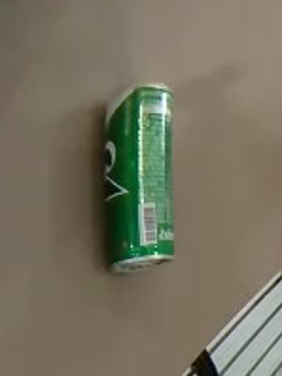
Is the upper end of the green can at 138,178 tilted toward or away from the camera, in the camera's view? Away from the camera.
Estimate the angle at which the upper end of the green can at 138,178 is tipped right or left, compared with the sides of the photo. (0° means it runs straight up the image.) Right by 2 deg.
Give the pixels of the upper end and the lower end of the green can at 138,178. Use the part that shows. 143,86 and 138,269
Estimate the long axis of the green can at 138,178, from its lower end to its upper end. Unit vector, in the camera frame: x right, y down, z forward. [-0.03, -0.97, 0.22]
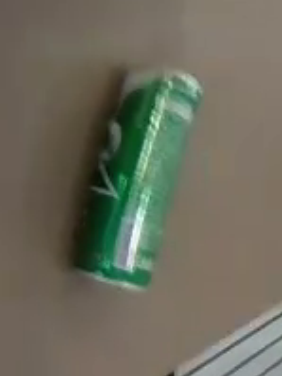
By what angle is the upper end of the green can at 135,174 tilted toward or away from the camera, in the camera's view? Away from the camera by 7 deg.
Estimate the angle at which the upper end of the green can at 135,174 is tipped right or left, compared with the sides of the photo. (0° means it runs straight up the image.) Right by 14 deg.
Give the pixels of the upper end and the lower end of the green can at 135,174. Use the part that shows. 166,67 and 111,283
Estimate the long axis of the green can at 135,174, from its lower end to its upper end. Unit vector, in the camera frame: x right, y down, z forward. [0.25, -0.96, 0.11]
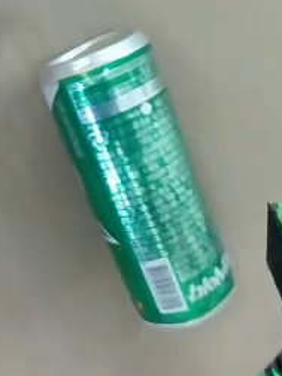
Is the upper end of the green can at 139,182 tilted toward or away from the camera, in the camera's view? Toward the camera.
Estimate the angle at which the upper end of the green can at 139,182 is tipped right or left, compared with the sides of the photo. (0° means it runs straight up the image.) Left by 22 deg.
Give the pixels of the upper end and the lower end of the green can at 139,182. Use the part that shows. 82,43 and 196,322
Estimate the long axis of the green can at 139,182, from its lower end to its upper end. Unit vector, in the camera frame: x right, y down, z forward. [-0.34, -0.85, -0.40]
